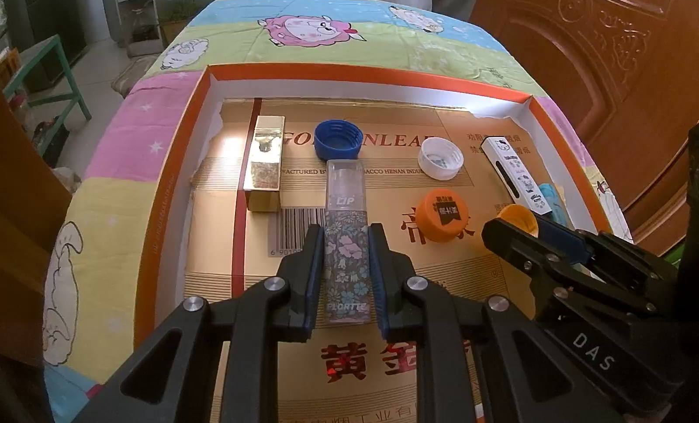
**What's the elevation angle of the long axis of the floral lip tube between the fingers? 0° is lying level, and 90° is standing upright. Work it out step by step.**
Ends: lower (347, 323); upper (345, 159)
Axis, upper to lower (right, down, forward): (0.02, 0.89, -0.45)
Up: (0.15, -0.49, -0.86)
Result: 3°

